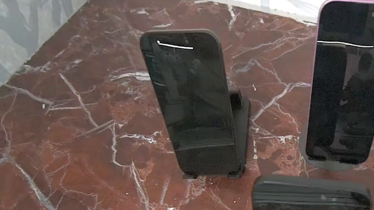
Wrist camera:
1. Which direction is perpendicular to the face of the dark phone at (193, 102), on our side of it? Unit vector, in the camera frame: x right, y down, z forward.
(-0.31, 0.44, -0.84)
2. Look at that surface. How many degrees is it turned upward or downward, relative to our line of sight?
27 deg downward
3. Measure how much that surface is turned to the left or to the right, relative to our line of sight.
19 deg to the left
